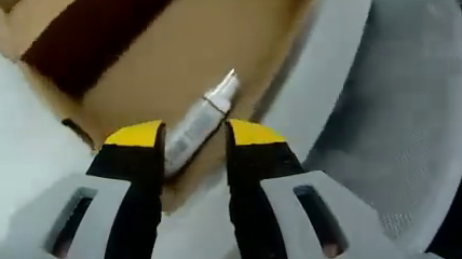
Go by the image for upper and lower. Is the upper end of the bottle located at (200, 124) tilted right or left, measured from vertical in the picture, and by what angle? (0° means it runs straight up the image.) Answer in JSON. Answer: {"direction": "right", "degrees": 37}
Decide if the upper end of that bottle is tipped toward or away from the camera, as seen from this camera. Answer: Away
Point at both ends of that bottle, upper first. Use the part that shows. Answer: (237, 72) and (160, 173)
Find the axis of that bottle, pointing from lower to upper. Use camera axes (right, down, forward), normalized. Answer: [0.53, -0.82, 0.22]
